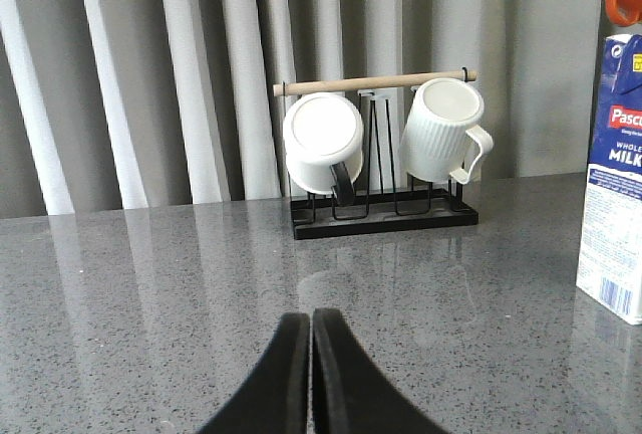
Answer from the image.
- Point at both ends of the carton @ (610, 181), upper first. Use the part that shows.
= (618, 35) and (603, 320)
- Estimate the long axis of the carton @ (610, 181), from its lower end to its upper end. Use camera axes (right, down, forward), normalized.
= x=-0.04, y=-0.99, z=-0.15
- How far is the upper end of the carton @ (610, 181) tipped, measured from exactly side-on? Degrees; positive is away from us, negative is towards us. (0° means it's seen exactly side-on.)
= -5
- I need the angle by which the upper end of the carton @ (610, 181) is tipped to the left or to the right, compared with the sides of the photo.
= 3 degrees right.
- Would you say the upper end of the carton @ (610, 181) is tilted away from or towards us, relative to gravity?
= Away.
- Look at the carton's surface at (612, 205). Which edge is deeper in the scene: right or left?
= Left.
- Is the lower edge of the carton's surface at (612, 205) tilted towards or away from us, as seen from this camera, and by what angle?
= 4 degrees away.
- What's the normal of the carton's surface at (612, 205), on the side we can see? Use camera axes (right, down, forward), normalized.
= x=-0.99, y=0.05, z=-0.09
